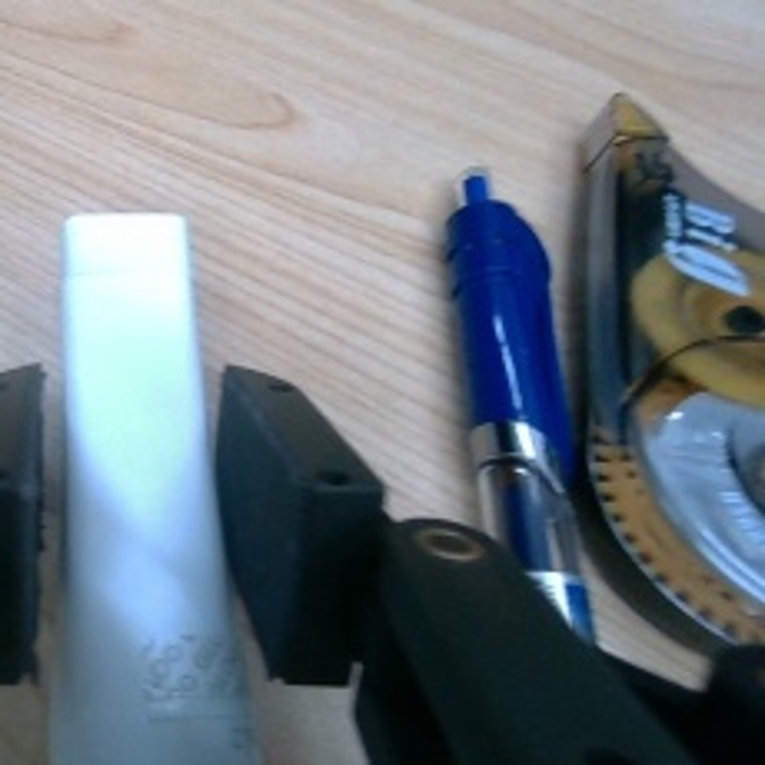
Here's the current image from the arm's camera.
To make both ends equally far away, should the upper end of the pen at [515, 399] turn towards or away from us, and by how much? turn it towards us by 27 degrees
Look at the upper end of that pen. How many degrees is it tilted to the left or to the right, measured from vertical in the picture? left by 8 degrees
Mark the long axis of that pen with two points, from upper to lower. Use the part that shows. [482, 168] and [547, 639]
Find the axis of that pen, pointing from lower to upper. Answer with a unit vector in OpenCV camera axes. [-0.05, -0.89, 0.46]
